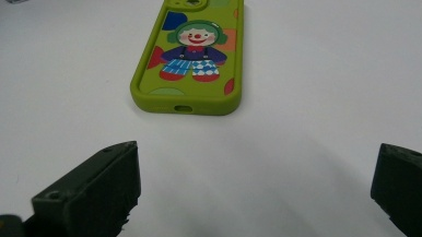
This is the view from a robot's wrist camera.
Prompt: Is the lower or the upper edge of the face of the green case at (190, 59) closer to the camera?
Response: the lower edge

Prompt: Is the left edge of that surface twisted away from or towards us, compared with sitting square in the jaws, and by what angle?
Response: 0 deg

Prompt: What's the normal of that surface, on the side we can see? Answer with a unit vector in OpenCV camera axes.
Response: (-0.07, -0.61, -0.79)

